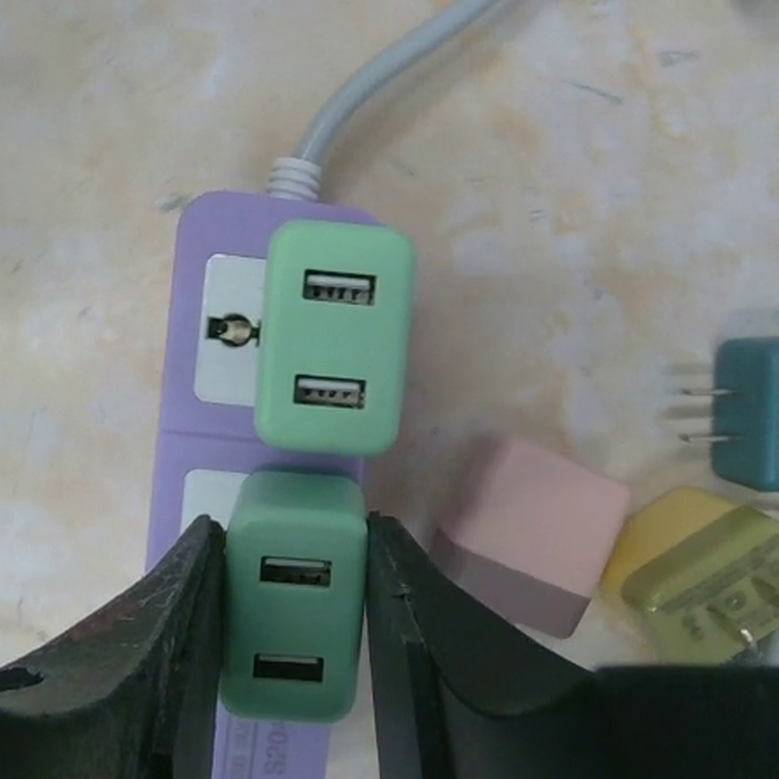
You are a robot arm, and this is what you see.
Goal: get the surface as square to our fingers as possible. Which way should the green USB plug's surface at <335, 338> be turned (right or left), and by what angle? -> Turn it 1 degree left
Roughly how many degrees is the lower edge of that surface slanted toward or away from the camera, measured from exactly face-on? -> 0 degrees
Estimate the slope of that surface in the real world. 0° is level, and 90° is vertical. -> 1 degree
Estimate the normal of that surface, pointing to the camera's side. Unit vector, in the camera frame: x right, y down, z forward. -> (0.11, 0.07, -0.99)
